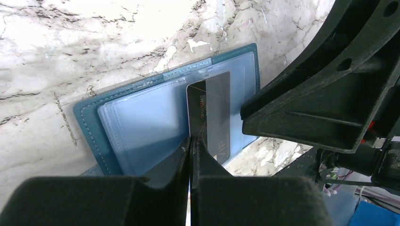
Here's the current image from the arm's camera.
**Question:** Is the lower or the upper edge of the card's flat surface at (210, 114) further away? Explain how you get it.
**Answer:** Normal (right, down, forward): (0.69, 0.19, -0.70)
Result: Lower.

